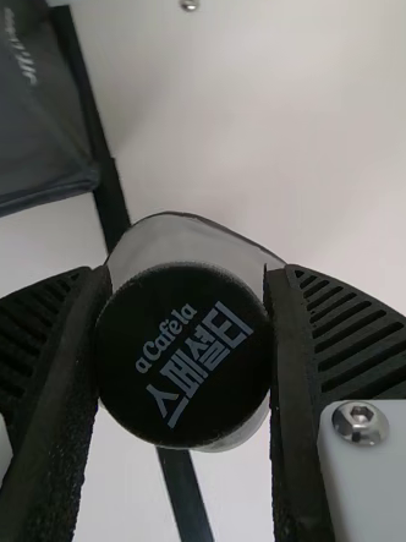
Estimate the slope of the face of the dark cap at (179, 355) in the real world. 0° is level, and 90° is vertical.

16 deg

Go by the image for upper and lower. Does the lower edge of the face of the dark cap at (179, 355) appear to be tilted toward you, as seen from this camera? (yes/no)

no

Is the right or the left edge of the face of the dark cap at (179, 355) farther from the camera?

left

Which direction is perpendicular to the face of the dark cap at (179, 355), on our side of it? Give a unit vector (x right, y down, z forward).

[-0.10, 0.14, -0.99]

